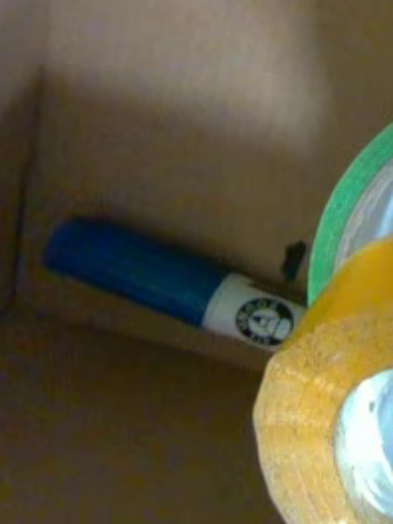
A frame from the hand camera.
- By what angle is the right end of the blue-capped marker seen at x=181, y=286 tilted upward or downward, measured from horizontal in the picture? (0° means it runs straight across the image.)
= Downward by 22°.
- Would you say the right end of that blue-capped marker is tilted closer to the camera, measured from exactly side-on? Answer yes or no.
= Yes.
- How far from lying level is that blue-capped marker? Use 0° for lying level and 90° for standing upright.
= 5°.
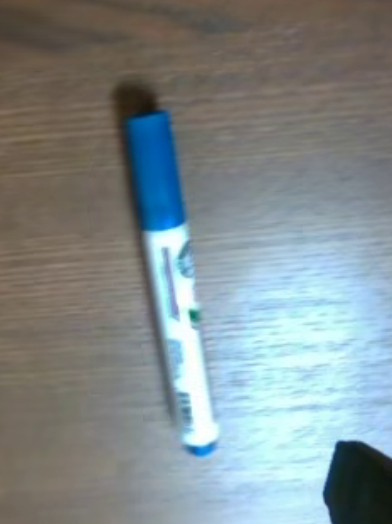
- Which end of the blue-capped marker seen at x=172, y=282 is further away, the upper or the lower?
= The lower end.
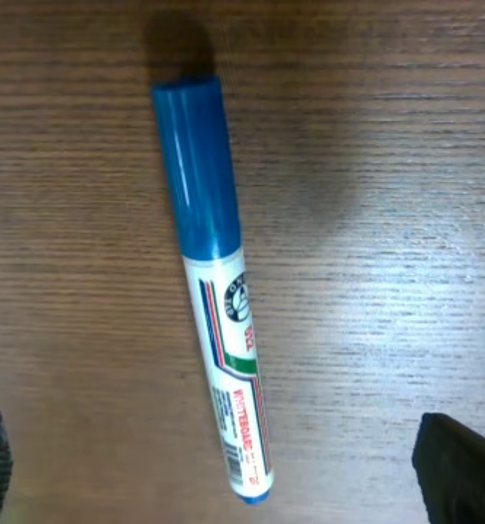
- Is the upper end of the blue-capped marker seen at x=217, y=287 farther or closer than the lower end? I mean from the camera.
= Closer.
